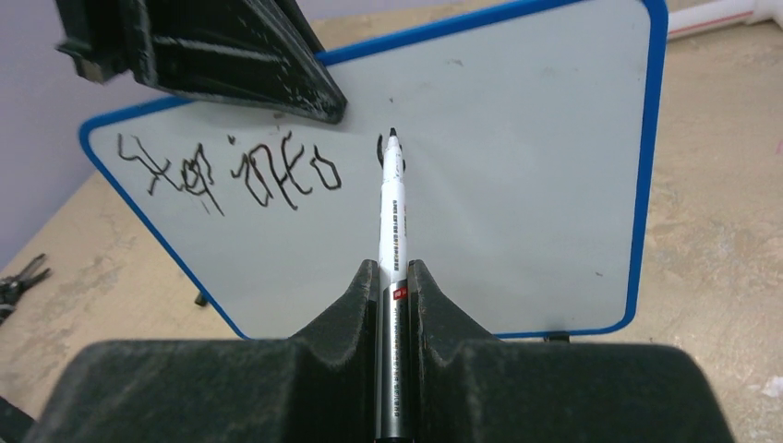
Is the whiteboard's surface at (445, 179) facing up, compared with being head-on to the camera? no
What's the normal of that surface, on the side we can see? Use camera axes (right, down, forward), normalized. [-0.16, 0.62, -0.77]
